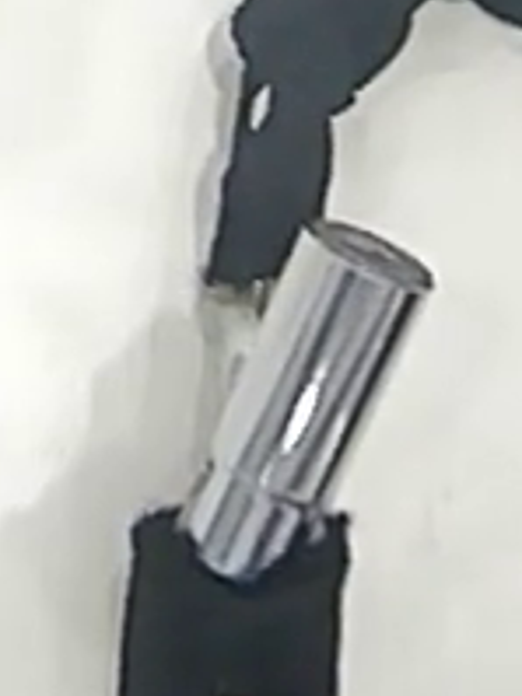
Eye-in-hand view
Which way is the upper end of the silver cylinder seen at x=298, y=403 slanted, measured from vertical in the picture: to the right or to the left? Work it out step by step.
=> Ends: upper x=371, y=233; lower x=223, y=577
Result: Right
